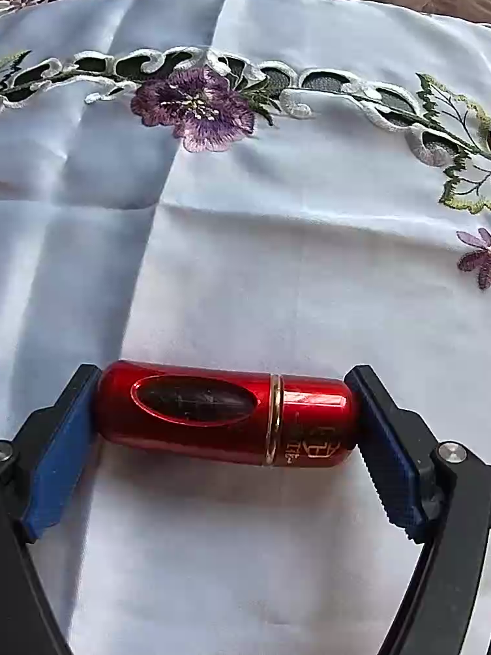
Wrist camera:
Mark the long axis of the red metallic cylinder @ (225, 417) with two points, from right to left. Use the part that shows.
(356, 429) and (95, 393)
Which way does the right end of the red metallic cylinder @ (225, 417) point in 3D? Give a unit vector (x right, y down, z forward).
[0.99, 0.13, 0.01]
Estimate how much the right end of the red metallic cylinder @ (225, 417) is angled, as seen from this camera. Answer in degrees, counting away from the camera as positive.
-1
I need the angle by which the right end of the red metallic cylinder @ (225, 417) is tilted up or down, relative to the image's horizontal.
Down by 8°
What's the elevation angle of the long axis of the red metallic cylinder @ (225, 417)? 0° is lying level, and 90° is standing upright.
0°
